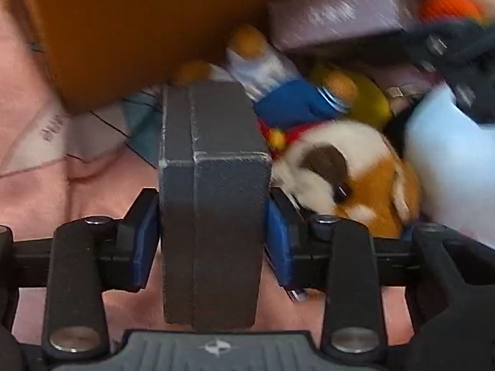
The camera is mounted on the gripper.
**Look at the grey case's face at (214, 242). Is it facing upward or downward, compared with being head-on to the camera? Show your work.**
Normal (right, down, forward): (0.10, 0.47, -0.88)
Result: Downward.

